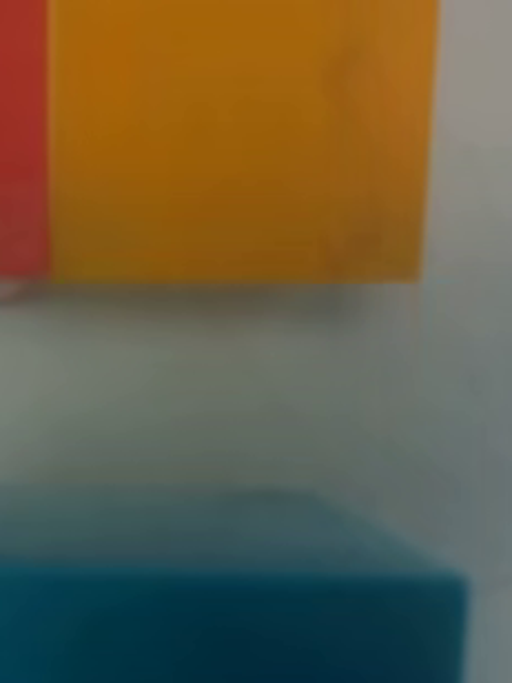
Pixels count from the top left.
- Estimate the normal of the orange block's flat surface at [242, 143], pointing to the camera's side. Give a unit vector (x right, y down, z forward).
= [0.25, 0.06, -0.97]
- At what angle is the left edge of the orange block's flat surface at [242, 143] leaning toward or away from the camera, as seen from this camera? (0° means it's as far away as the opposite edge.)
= 14° toward
